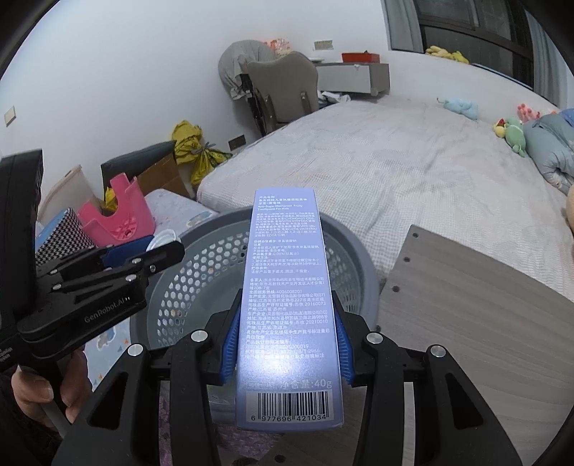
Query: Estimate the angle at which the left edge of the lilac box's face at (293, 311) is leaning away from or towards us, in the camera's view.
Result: 1 degree towards us
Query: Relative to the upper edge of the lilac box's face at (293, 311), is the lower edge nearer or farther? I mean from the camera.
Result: nearer
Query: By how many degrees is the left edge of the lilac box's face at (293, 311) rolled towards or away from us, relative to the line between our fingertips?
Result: 1 degree away from us
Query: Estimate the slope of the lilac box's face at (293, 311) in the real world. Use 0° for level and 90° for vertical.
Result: 10 degrees
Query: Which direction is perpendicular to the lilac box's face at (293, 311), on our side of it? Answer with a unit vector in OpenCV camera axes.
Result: (-0.01, -0.68, -0.73)
